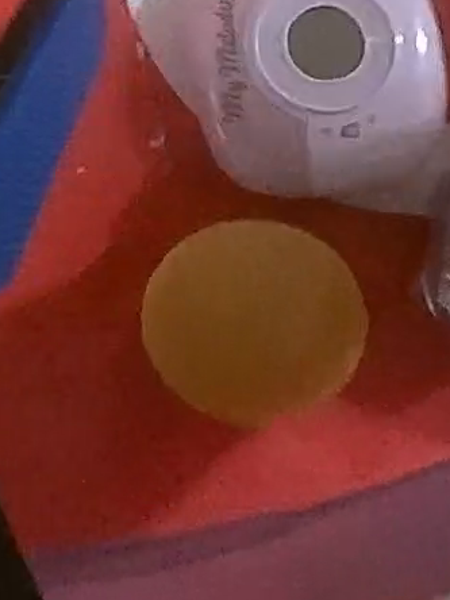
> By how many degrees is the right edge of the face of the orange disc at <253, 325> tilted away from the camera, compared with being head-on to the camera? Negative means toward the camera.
4
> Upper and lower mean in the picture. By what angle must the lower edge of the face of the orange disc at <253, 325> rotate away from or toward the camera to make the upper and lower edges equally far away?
turn it 3° toward the camera
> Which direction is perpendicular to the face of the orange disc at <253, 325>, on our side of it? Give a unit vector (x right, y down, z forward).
[0.03, 0.02, -1.00]
